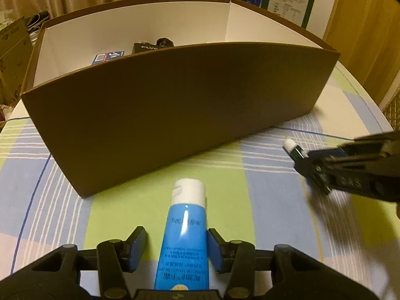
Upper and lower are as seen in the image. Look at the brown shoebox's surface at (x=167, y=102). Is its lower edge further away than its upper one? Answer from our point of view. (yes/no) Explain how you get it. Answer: Normal (right, down, forward): [0.50, 0.70, -0.51]
Result: yes
